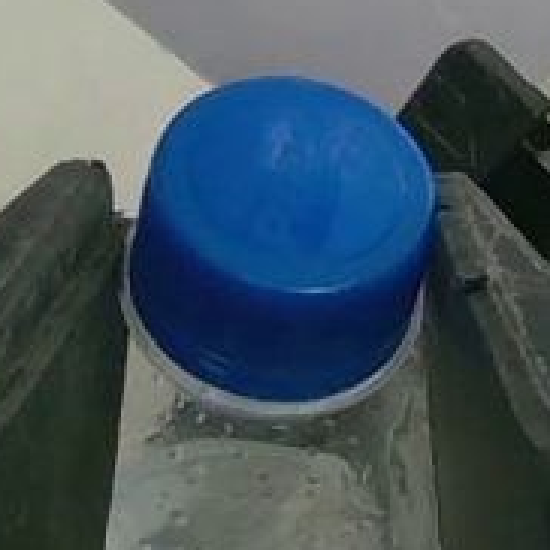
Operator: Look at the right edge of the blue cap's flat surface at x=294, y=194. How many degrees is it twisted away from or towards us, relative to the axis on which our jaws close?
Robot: 9° away from us
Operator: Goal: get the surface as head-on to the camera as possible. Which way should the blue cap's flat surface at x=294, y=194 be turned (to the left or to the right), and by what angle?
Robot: turn it 11° to the left
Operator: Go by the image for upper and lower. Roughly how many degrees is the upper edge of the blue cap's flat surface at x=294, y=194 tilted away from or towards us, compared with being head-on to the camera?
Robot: 37° away from us
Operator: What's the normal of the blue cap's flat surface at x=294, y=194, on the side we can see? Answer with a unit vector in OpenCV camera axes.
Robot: (0.14, -0.55, -0.82)
